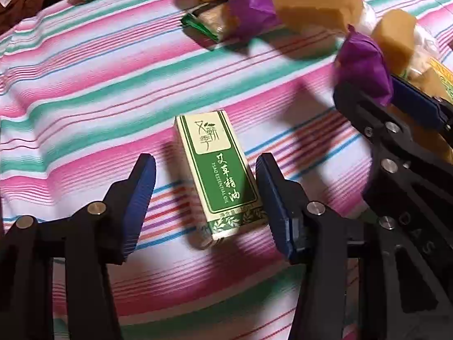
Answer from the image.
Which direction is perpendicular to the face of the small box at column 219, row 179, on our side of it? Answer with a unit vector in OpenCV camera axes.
(0.17, -0.43, -0.88)

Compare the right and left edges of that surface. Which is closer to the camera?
left

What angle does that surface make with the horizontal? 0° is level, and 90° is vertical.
10°

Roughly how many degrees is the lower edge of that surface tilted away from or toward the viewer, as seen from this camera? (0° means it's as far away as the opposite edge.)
toward by 24°

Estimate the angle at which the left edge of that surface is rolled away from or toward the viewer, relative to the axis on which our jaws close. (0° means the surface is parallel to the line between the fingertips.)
toward by 5°

